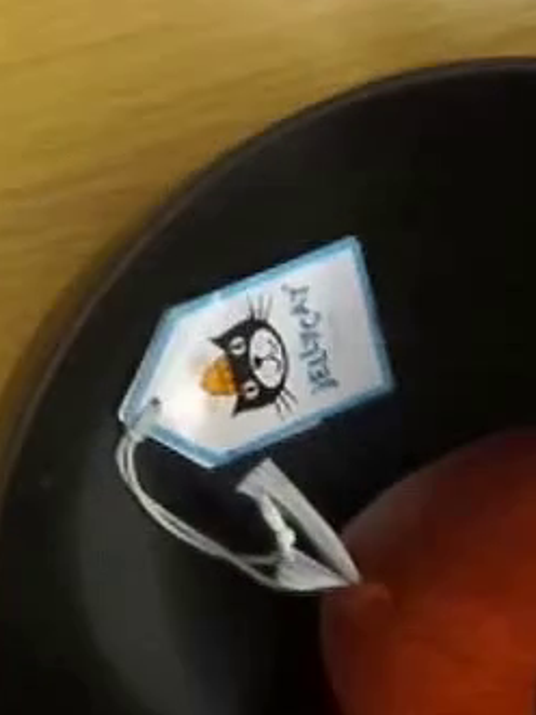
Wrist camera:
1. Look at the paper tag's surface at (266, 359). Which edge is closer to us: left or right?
The left edge
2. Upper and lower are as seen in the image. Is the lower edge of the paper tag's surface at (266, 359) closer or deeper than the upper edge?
Deeper
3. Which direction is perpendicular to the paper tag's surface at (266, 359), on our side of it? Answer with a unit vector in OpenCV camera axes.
[0.32, 0.33, -0.89]
